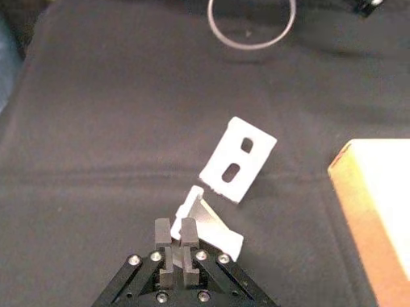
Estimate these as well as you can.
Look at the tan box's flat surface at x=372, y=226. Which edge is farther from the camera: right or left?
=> left
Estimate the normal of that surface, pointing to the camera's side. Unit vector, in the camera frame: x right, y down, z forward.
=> x=-0.99, y=0.00, z=-0.13
